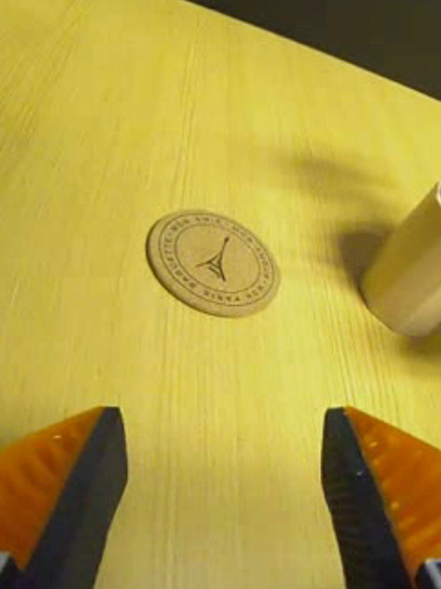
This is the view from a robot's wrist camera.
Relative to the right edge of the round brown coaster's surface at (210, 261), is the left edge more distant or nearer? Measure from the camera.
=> nearer
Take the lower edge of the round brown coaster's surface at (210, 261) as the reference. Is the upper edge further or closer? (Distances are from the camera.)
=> further
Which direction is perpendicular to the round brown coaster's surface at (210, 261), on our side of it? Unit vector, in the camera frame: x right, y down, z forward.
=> x=0.41, y=-0.54, z=-0.73
